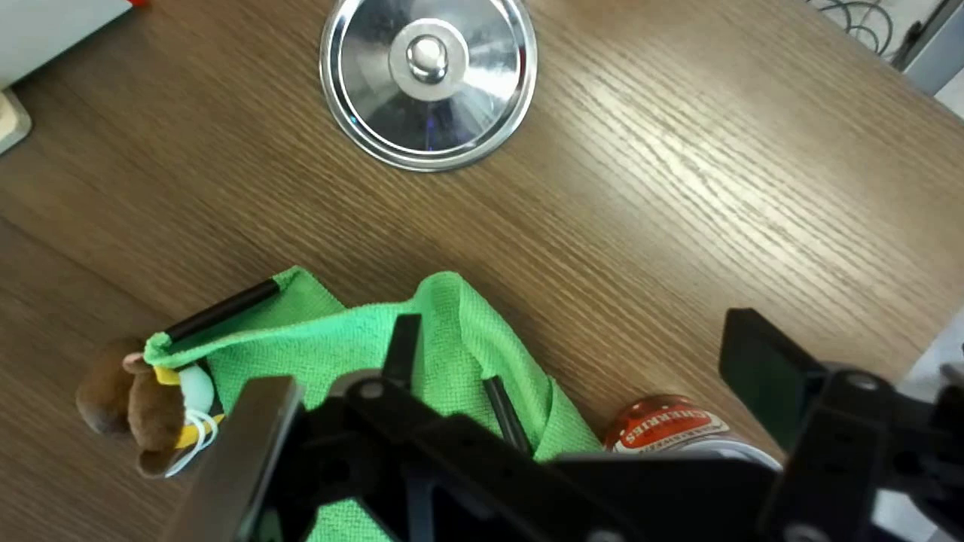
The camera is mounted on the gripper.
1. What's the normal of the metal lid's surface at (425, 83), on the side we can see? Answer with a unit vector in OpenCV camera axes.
(0.00, 0.11, -0.99)
